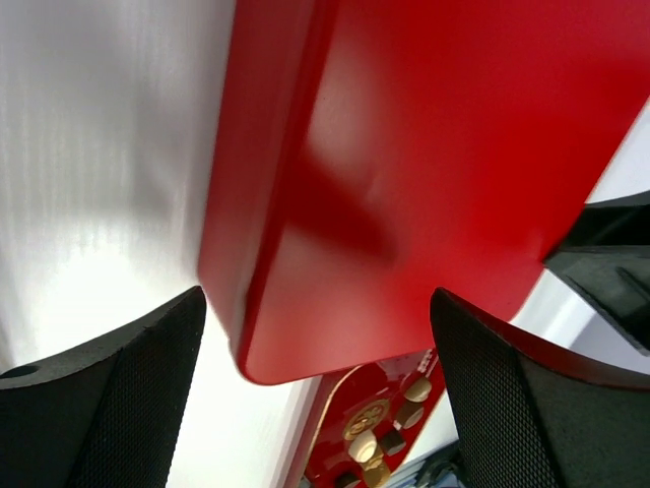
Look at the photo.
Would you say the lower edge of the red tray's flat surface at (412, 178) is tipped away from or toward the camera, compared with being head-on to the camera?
Away
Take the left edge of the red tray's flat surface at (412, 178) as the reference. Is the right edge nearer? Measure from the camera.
No
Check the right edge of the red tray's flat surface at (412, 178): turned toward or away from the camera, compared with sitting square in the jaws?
Away
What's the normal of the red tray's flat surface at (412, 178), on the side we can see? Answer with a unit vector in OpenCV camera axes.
x=0.47, y=0.52, z=-0.71
